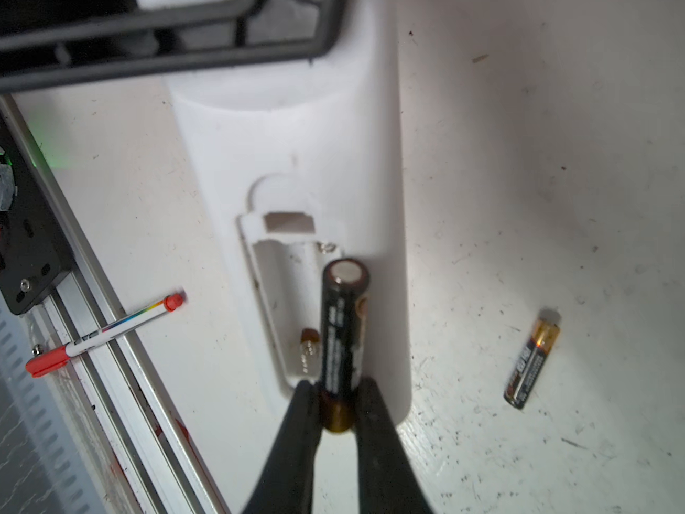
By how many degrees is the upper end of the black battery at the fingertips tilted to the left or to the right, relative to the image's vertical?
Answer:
2° right.
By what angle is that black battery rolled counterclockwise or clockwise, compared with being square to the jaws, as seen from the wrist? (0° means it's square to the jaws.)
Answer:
1° CW.
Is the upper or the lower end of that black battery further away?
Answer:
Lower.
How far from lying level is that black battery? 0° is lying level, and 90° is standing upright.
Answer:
19°.
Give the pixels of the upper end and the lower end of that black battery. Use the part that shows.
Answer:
[344, 258] and [338, 433]
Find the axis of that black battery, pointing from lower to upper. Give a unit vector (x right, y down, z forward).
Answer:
[0.03, -0.87, -0.49]
